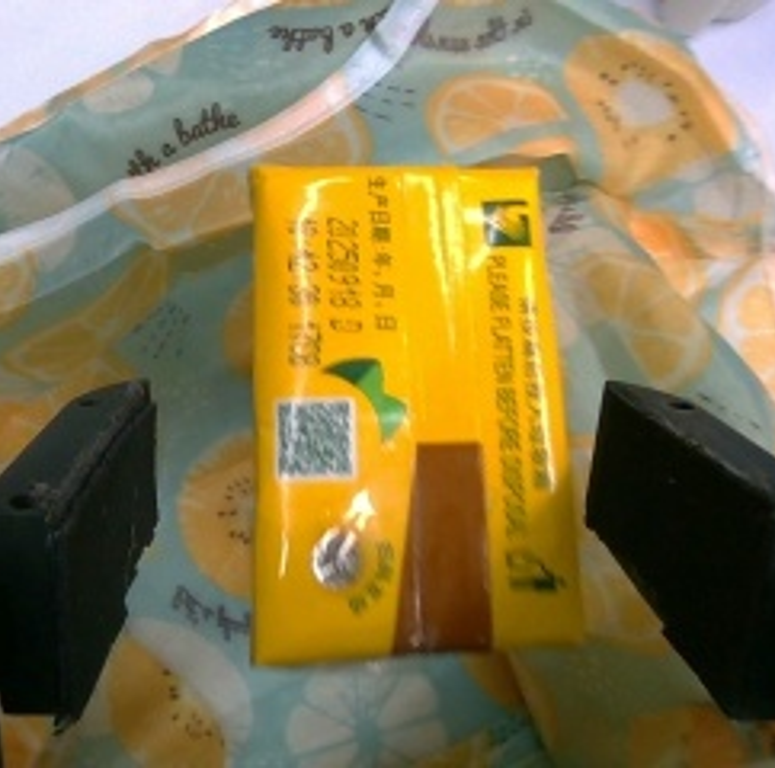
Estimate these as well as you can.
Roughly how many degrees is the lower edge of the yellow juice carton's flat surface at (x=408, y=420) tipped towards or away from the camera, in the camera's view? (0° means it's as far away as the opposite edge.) 7 degrees towards
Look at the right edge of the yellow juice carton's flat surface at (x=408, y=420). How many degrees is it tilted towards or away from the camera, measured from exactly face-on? 13 degrees away
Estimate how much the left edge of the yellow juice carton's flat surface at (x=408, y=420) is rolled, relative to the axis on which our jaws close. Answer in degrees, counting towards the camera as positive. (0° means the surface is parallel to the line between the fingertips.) 5
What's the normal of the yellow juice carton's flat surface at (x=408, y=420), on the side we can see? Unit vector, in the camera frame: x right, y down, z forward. [0.19, -0.17, -0.97]
